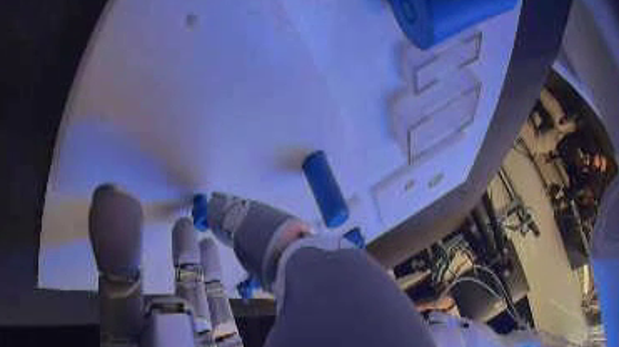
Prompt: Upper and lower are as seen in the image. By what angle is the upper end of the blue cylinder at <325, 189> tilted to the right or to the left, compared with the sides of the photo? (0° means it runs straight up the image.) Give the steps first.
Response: Ends: upper <310, 154>; lower <340, 224>
Result: 23° left

